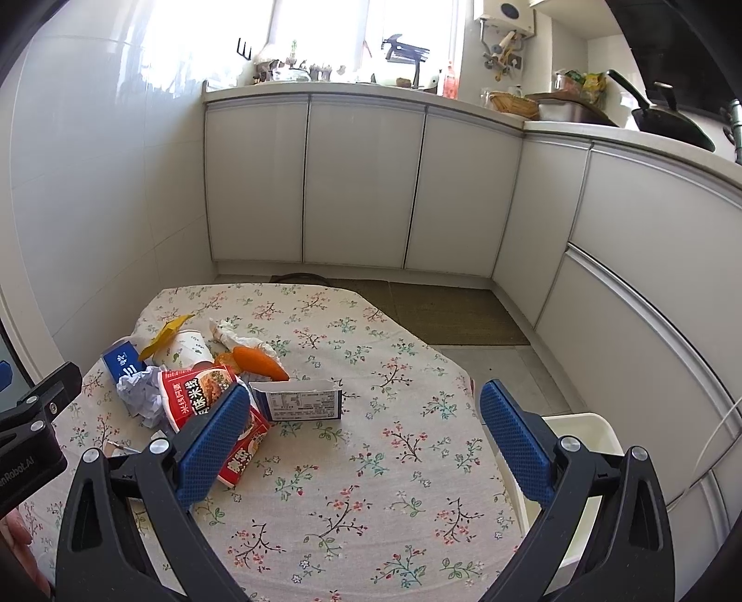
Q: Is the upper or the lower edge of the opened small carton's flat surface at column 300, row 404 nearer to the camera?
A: upper
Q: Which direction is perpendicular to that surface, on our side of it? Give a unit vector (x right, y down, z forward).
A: [0.20, 0.50, -0.84]
